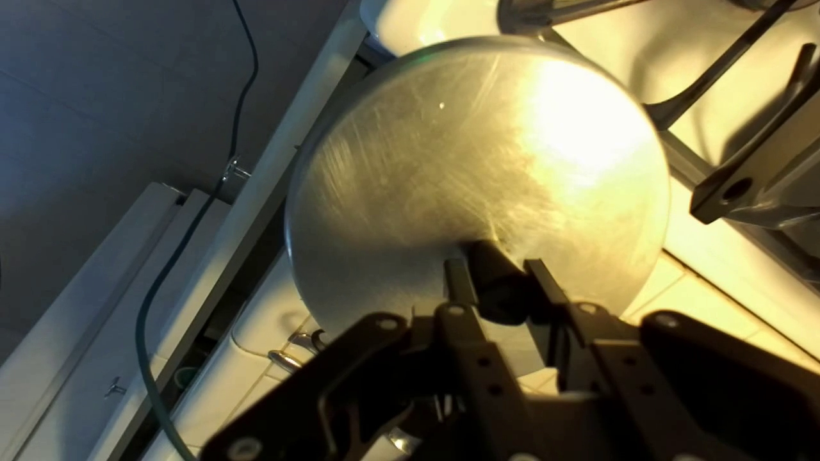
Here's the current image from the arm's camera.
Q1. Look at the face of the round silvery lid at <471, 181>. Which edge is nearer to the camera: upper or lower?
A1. the upper edge

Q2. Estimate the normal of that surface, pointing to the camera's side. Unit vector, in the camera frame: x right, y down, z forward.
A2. [0.05, 0.46, -0.89]

